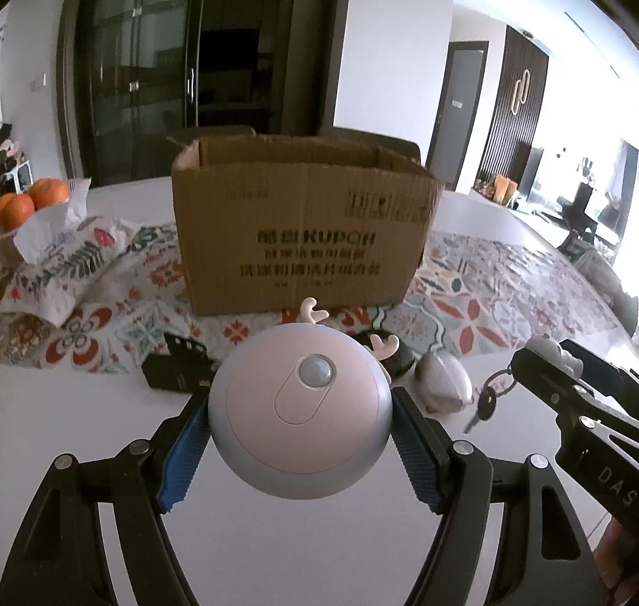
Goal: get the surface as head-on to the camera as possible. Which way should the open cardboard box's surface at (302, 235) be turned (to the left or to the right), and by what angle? turn it left by 11°
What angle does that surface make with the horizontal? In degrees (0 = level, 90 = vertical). 89°
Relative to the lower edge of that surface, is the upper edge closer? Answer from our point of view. yes
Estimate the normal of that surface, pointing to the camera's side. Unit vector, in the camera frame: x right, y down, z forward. (0.21, 0.69, -0.70)
